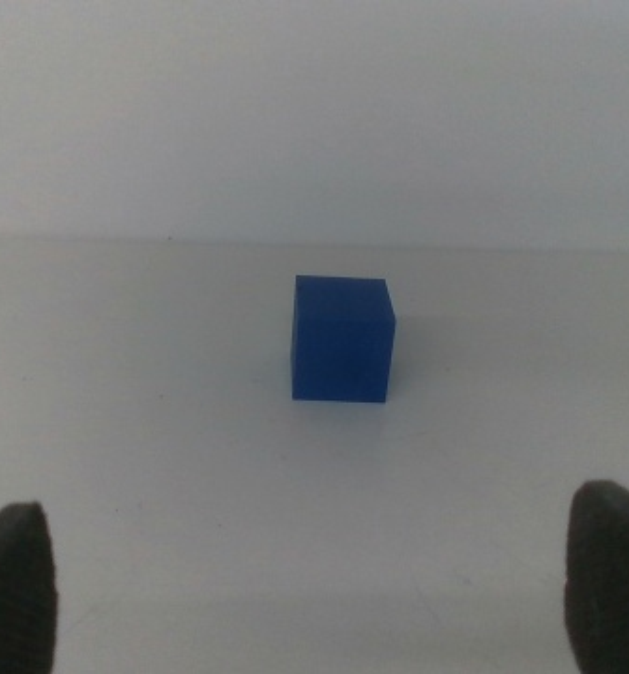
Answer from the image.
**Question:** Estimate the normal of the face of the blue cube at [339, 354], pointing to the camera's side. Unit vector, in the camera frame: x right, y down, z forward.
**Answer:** x=0.02, y=0.55, z=-0.84

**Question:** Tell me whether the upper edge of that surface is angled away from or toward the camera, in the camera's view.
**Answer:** Toward

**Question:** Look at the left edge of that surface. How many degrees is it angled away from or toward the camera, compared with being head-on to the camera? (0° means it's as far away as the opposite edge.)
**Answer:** Toward by 3 degrees

